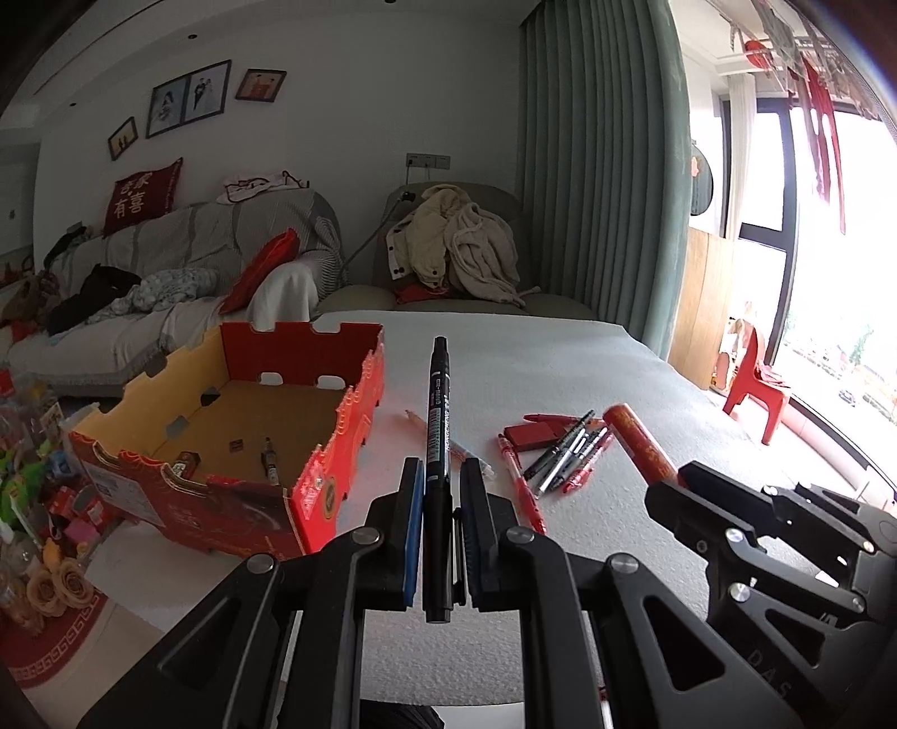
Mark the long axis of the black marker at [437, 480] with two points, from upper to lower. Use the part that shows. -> [438, 337] and [437, 622]
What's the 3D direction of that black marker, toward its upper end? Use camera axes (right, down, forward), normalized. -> [-0.02, -0.59, 0.81]
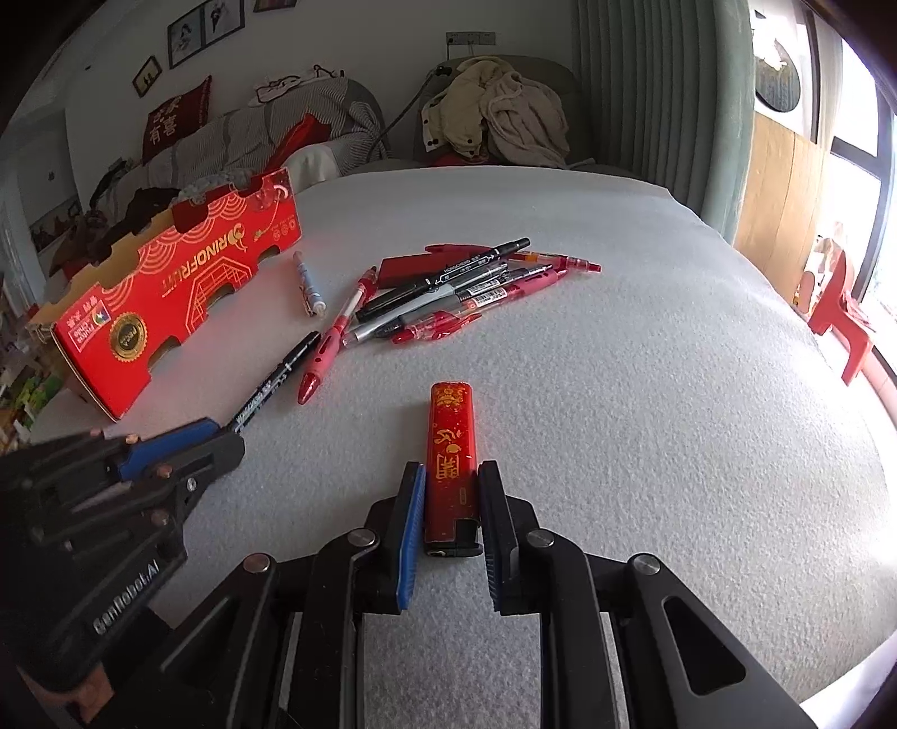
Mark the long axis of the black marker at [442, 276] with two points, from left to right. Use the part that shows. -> [356, 318] and [529, 240]
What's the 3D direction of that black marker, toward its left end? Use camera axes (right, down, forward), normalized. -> [-0.83, 0.47, -0.30]
